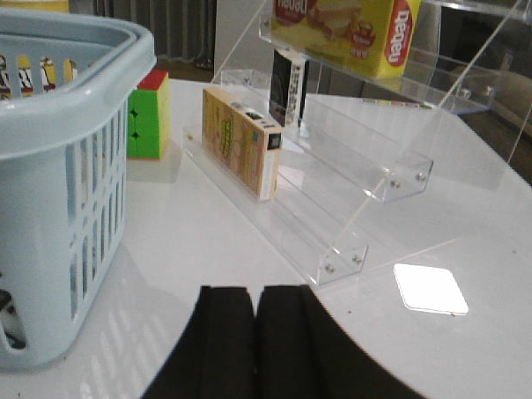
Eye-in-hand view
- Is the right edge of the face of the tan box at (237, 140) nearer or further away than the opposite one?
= nearer
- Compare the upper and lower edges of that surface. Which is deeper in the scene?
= the lower edge
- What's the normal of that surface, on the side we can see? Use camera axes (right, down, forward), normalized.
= x=-0.84, y=0.17, z=-0.51
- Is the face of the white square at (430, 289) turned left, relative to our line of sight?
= no
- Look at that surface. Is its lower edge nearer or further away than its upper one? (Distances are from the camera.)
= nearer
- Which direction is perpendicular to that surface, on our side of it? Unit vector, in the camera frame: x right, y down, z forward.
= x=0.10, y=-0.86, z=-0.49
